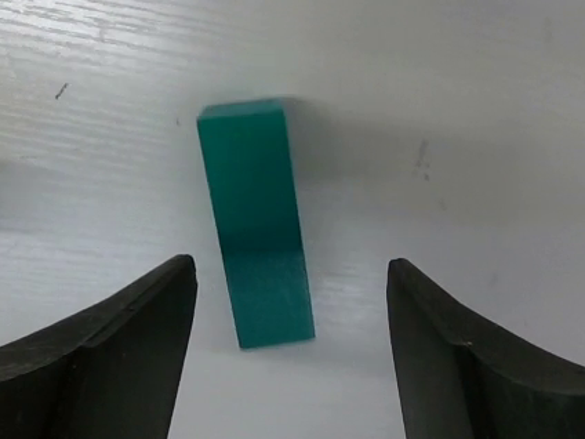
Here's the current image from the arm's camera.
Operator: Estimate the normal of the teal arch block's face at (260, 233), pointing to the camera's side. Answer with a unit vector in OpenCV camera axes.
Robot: (0.05, 0.35, -0.94)
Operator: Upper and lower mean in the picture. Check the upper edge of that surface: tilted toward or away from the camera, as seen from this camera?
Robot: toward
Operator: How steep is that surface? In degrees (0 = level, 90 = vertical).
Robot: 0 degrees
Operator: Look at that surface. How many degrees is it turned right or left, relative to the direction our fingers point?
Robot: right by 6 degrees
